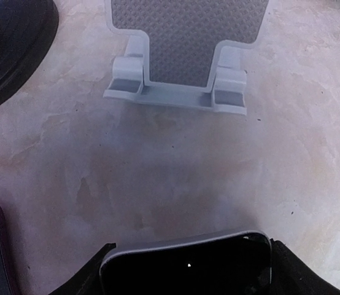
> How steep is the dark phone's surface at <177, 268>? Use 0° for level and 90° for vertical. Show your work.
Normal (right, down, forward): [0.04, -0.12, -0.99]
Up: [0.00, -0.20, -0.98]
Result: 6°
